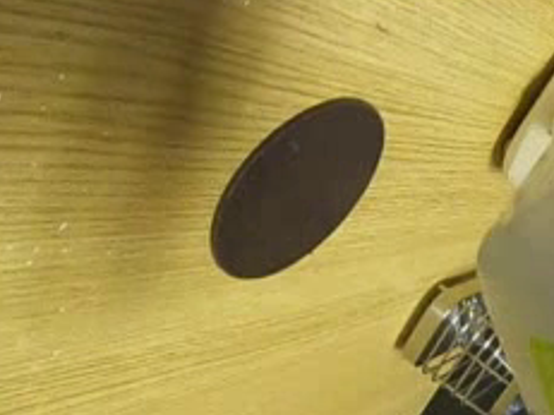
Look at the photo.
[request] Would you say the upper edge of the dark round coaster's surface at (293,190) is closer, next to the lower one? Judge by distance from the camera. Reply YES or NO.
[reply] YES
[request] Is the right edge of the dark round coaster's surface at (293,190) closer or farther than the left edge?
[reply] farther
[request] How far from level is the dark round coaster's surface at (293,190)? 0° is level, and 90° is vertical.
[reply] 0°
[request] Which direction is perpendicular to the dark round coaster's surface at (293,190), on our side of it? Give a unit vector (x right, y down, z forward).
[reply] x=0.66, y=0.56, z=-0.50
